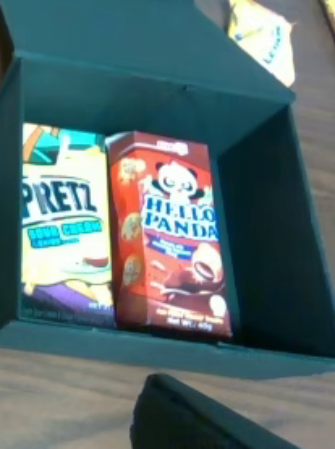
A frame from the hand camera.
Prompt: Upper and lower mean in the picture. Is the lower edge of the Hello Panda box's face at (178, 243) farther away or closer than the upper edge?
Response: closer

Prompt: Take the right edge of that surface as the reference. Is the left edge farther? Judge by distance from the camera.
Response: no

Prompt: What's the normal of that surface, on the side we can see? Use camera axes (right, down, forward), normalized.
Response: [0.54, -0.37, -0.75]

